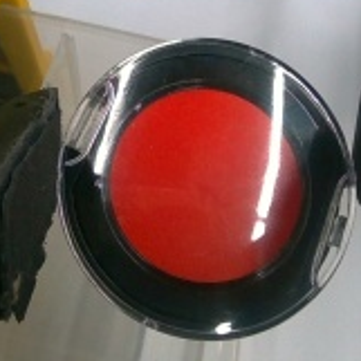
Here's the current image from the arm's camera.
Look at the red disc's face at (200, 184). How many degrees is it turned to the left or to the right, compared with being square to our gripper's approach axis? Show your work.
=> Normal (right, down, forward): (0.11, -0.16, -0.98)
Fingers: (-0.03, -0.47, 0.88)
Result: 6 deg right
